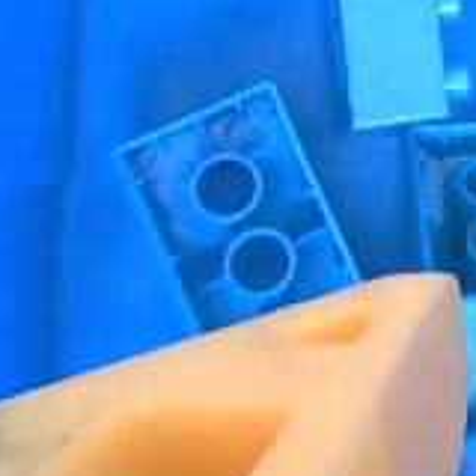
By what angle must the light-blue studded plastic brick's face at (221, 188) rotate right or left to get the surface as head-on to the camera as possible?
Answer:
Turn it right by 3°
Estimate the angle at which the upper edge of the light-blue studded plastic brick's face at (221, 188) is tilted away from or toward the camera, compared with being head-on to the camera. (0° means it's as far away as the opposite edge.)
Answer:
Toward by 2°
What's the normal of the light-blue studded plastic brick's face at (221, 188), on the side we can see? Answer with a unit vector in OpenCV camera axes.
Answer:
[-0.04, 0.07, -1.00]
